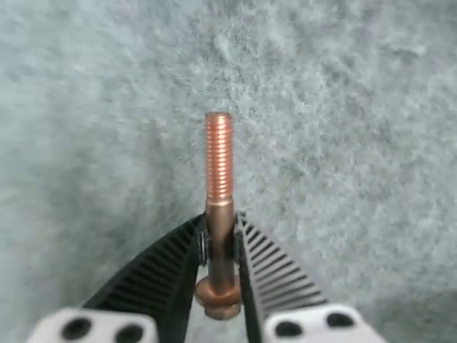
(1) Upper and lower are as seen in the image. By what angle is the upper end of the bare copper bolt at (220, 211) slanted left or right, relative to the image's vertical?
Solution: 0°
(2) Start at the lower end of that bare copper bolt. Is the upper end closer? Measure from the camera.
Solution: Yes
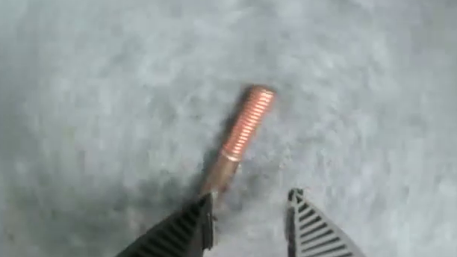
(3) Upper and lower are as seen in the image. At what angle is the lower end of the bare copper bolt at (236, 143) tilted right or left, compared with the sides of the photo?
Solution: Left by 26°
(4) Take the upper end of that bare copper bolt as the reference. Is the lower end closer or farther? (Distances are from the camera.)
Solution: Farther
